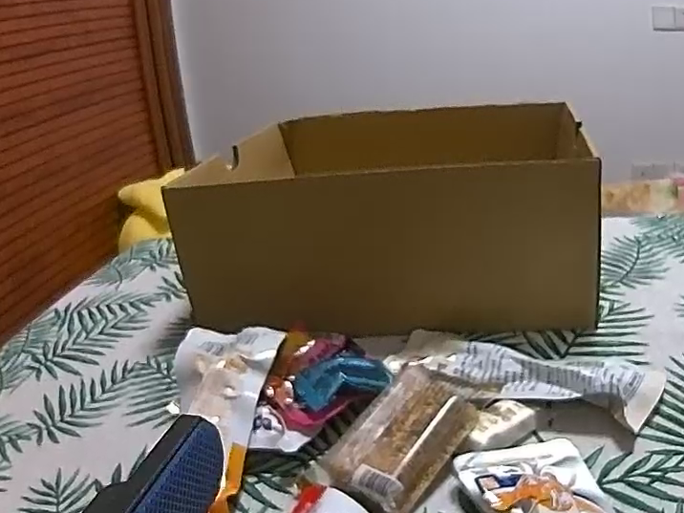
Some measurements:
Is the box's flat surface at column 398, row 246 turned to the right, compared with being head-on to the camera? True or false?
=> False
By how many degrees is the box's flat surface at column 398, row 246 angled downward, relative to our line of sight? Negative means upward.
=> 26
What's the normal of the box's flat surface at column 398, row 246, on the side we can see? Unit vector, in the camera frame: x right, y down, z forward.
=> (-0.25, 0.44, -0.86)
